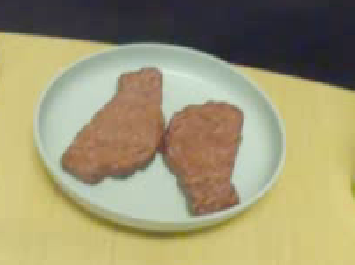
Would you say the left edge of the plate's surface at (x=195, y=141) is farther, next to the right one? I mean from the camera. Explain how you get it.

Normal (right, down, forward): x=0.19, y=-0.67, z=-0.72
Result: No.

